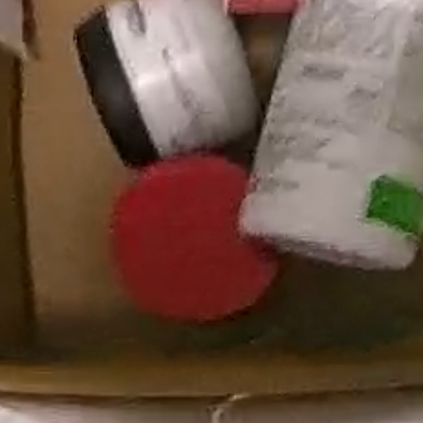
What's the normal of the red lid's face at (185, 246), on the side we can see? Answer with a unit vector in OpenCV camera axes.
x=-0.12, y=-0.01, z=-0.99
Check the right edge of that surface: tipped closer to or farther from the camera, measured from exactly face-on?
closer
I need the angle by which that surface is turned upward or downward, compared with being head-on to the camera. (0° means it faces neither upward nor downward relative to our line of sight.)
down by 1 deg
